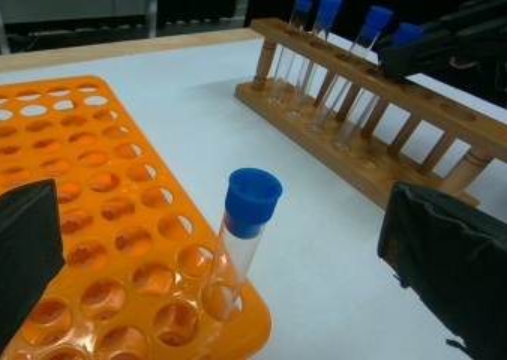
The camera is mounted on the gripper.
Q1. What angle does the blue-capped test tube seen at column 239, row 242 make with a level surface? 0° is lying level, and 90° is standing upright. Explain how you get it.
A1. Ends: lower column 212, row 316; upper column 264, row 171
Axis, upper to lower (right, down, forward): (-0.25, 0.77, 0.59)
Up: (0.24, -0.73, -0.64)
Result: 86°

